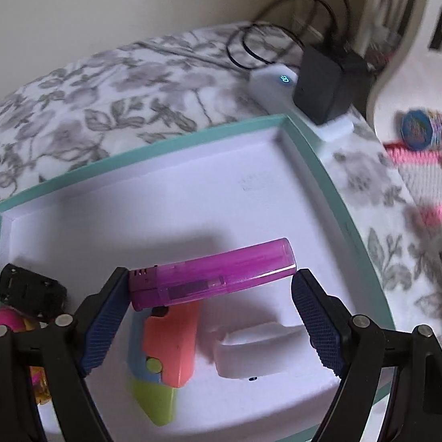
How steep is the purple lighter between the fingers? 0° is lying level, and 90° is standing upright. 3°
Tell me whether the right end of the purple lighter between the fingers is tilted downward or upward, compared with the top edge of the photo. up
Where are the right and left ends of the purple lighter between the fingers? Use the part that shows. x=293, y=254 and x=129, y=292
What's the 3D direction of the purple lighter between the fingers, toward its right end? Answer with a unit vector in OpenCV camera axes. x=0.97, y=-0.21, z=0.14
